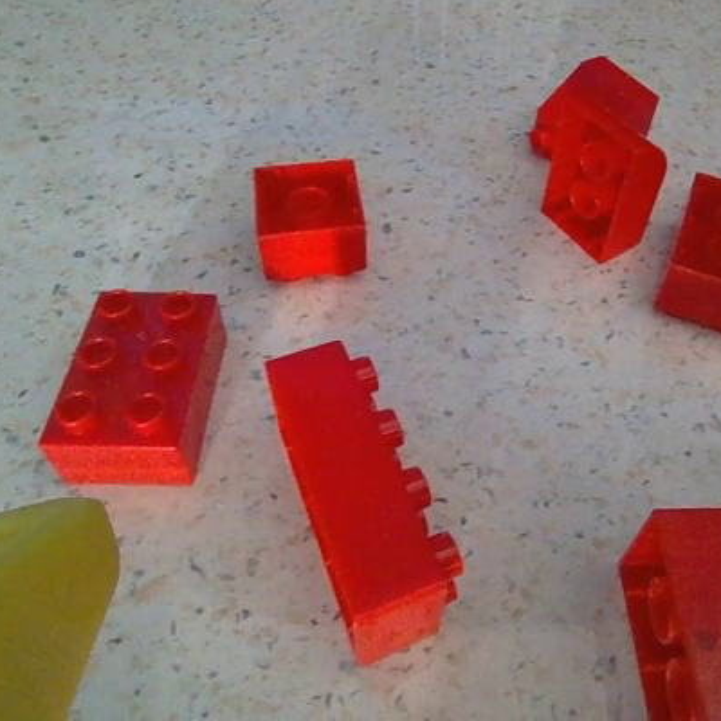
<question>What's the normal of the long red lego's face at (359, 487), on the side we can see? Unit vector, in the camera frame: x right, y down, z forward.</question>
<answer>x=-0.08, y=-0.57, z=-0.82</answer>
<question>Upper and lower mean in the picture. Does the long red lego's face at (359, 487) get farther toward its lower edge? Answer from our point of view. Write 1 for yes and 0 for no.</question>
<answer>0</answer>
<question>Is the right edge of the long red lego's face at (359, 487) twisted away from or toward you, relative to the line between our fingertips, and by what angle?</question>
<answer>Away by 2 degrees.</answer>
